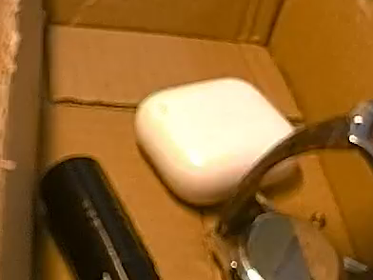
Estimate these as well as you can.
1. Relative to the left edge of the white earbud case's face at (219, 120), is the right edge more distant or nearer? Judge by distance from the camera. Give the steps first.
Normal (right, down, forward): [0.21, -0.70, -0.69]
Result: more distant
